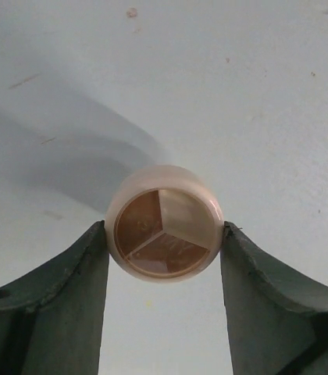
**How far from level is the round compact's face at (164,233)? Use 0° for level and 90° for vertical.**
10°

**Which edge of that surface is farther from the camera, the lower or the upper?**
The lower edge

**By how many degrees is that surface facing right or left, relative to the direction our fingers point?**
Right by 1°

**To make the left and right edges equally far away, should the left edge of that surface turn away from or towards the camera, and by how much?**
0°

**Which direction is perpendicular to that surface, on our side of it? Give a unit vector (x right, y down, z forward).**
[-0.01, 0.16, -0.99]

